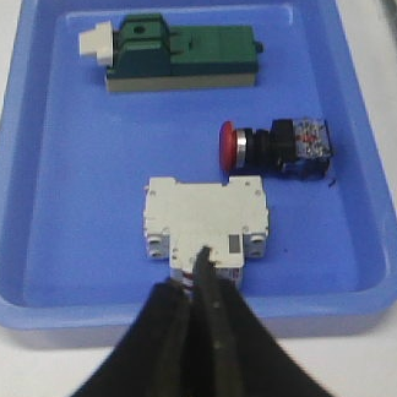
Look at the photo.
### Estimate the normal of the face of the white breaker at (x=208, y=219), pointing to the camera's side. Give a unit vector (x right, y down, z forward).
(-0.01, -0.52, -0.85)

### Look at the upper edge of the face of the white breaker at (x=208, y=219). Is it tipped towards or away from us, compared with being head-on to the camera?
away

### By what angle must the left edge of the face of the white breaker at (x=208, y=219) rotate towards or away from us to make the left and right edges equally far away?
0 deg

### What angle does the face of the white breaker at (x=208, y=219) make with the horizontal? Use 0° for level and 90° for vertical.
1 deg

